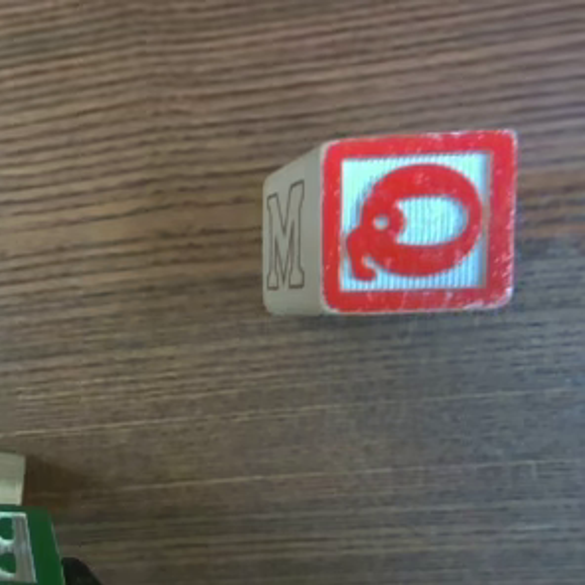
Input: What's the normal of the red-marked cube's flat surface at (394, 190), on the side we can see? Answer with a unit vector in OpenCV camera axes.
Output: [0.33, -0.02, -0.94]
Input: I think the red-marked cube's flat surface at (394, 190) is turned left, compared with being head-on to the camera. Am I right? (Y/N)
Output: N
